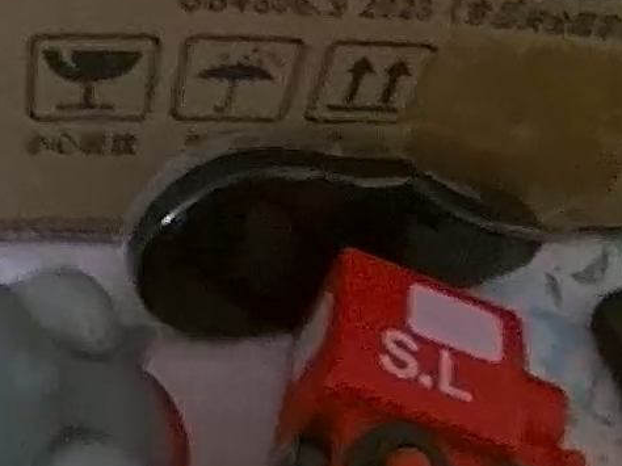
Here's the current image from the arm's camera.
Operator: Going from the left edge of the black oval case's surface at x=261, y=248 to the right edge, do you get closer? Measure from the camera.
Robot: No.
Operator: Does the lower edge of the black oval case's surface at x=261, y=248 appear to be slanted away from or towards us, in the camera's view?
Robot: Away.
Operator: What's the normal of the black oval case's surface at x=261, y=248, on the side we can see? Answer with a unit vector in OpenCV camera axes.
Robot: [0.35, 0.60, -0.72]
